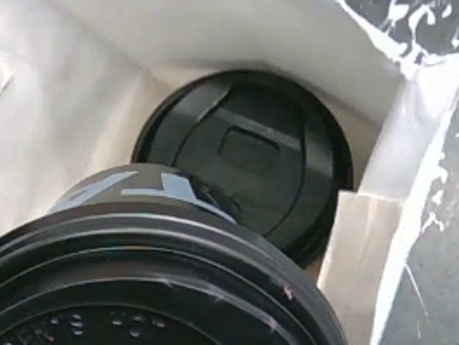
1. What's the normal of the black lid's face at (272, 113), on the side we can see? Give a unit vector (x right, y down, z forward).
x=-0.02, y=-0.21, z=-0.98
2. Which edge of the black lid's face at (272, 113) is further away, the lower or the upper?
Upper.
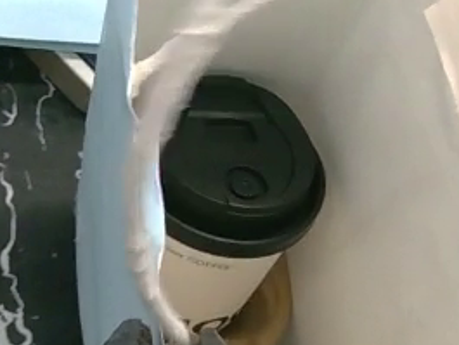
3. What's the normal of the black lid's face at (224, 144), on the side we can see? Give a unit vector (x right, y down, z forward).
x=0.44, y=-0.47, z=-0.77
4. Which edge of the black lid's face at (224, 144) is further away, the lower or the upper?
Upper.
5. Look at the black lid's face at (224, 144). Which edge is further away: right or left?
Right.
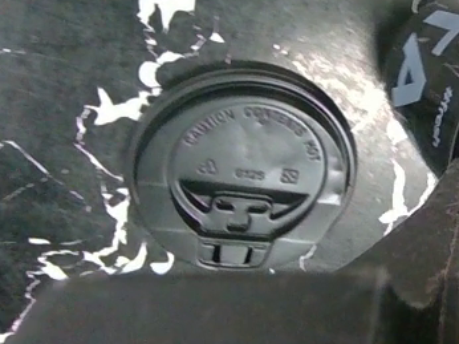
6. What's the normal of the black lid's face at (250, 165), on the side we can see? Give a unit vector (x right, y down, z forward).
x=-0.05, y=0.42, z=-0.90
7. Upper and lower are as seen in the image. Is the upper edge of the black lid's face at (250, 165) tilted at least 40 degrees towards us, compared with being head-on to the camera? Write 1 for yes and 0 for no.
0
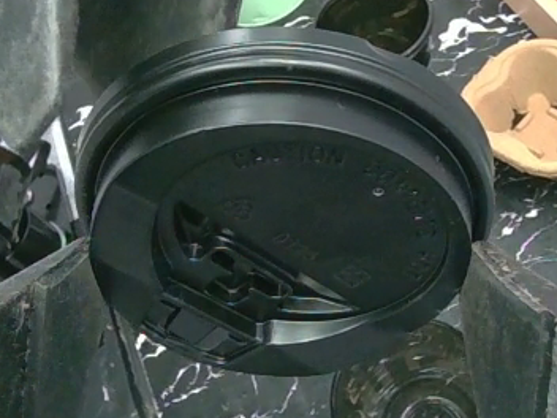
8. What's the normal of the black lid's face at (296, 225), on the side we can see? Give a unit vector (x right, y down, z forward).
x=-0.03, y=0.73, z=-0.69
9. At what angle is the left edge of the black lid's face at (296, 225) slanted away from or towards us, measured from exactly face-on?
Away by 1 degree.
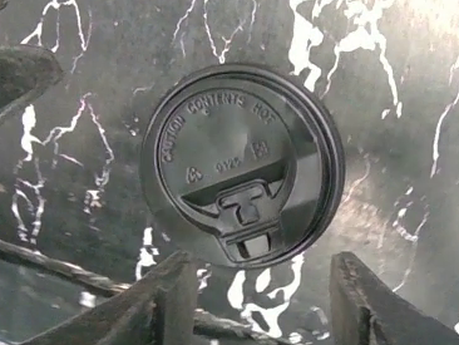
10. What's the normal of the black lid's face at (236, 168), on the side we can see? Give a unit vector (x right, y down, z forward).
x=-0.30, y=0.13, z=-0.94
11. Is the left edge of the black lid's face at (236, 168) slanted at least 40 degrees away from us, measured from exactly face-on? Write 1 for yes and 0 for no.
0
